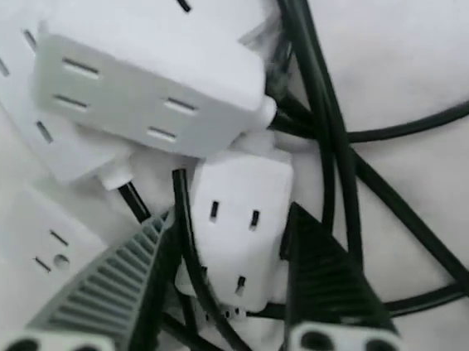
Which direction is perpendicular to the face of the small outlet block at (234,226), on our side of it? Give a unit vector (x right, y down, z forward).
[-0.04, 0.38, -0.92]
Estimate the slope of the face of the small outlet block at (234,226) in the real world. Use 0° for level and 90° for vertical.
3 degrees.
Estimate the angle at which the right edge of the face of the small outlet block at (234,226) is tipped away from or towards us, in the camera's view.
3 degrees towards us.
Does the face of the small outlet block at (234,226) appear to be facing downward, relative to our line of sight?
Yes.
